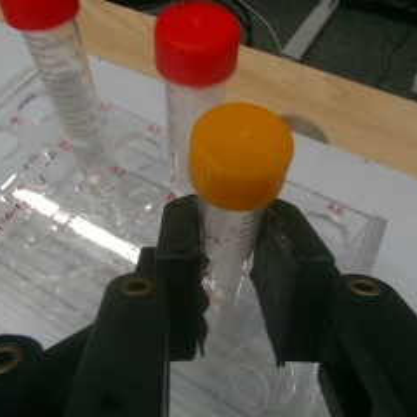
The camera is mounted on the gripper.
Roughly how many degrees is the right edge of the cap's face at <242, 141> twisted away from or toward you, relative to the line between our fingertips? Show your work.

Normal (right, down, forward): x=0.10, y=-0.48, z=-0.87
Line between the fingertips: x=1.00, y=0.01, z=0.05
Result: Away by 3°.

